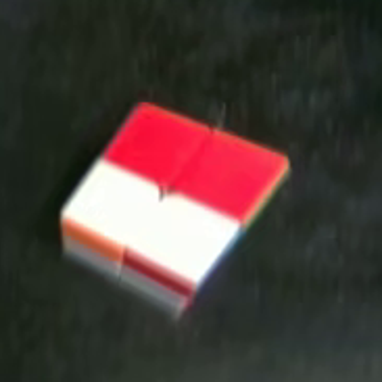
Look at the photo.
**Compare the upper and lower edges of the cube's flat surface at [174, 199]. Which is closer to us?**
Lower.

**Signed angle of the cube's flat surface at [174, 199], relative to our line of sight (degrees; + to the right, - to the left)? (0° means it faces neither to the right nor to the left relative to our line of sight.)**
5

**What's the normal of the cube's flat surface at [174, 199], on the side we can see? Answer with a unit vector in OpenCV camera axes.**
(0.09, -0.36, -0.93)

